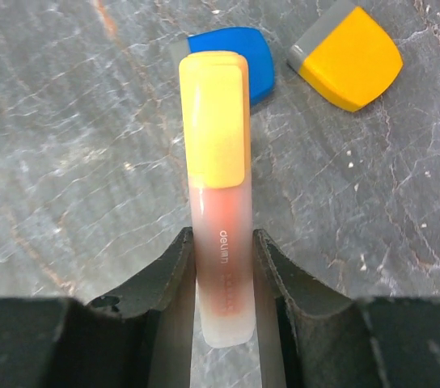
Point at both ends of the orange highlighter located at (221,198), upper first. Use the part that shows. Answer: (212,51) and (230,346)
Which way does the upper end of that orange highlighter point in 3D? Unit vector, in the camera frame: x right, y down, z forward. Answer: x=-0.06, y=-0.94, z=-0.33
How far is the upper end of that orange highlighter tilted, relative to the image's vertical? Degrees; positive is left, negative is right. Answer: 4
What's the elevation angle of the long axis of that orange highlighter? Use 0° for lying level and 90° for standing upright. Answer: 20°
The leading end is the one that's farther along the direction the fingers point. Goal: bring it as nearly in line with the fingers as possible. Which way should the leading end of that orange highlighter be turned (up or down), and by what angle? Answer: turn it down by 59°
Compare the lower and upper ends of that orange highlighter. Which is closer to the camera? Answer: upper
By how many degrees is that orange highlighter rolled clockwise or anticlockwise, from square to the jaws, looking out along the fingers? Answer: anticlockwise by 3°
